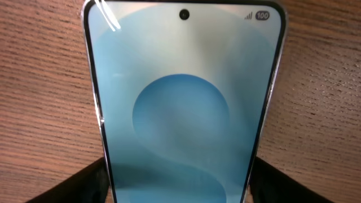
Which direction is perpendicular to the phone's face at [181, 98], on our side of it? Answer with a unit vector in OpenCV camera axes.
[0.01, 0.38, -0.93]
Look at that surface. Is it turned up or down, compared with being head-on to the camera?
Down
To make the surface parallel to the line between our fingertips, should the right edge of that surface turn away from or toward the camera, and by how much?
Turn it toward the camera by 1°
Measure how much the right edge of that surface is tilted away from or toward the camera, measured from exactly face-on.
Away by 1°
